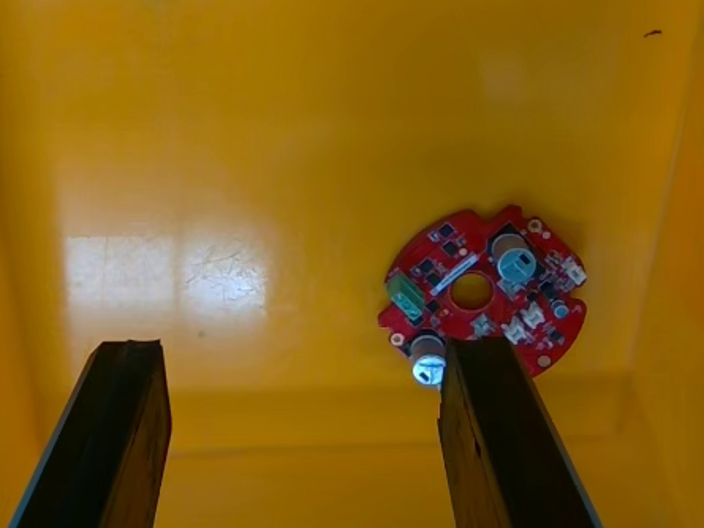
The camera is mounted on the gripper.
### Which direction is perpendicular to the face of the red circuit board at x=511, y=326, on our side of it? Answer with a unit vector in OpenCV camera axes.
(-0.03, 0.48, -0.87)

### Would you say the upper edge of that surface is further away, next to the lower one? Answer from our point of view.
No.

